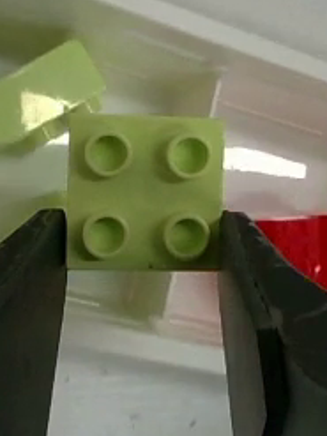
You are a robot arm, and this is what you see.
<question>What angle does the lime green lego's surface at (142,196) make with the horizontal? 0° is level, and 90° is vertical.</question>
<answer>16 deg</answer>
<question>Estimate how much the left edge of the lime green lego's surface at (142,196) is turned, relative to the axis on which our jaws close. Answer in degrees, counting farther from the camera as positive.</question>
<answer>-4</answer>
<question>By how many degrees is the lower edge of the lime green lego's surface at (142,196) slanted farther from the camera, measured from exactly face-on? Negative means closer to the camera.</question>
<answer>0</answer>
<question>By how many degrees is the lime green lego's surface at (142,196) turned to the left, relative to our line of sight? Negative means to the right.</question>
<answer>0</answer>
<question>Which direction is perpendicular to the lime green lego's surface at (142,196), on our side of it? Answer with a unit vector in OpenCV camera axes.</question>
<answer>(0.04, 0.03, -1.00)</answer>
